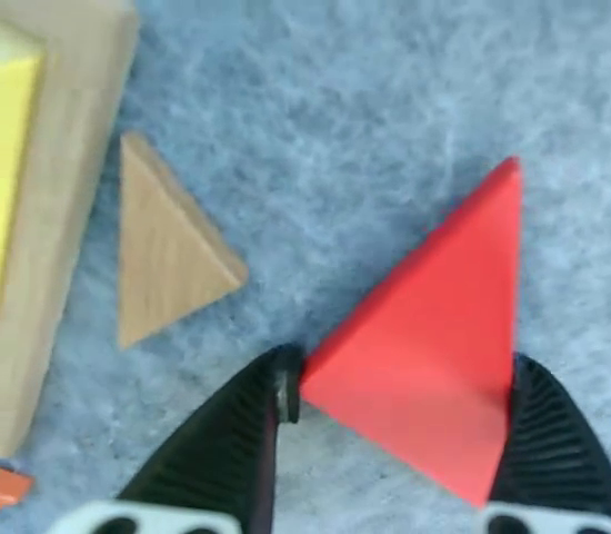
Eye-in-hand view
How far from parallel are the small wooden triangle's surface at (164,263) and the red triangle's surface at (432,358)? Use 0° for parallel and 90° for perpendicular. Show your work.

Normal (right, down, forward): x=-0.22, y=0.48, z=-0.85
Other normal: x=-0.18, y=0.46, z=-0.87
Result: 3 deg

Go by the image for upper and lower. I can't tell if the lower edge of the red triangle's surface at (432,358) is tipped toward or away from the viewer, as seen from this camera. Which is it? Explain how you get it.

Normal (right, down, forward): x=-0.18, y=0.46, z=-0.87
Result: away from the viewer

